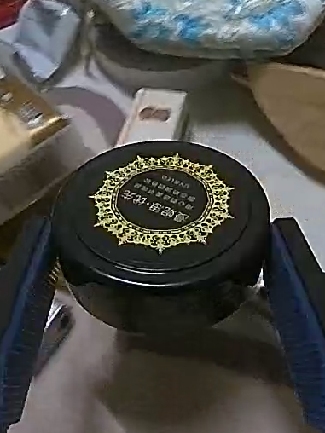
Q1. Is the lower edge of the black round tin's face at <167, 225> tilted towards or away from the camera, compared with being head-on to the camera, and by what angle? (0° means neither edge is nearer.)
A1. 41 deg towards.

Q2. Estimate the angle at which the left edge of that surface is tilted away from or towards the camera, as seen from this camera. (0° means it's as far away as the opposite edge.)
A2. 2 deg away.

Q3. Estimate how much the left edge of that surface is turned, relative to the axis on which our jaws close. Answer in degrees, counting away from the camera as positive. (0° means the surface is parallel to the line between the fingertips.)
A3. 2

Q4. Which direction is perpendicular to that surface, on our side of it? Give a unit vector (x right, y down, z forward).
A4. [-0.04, -0.66, -0.75]

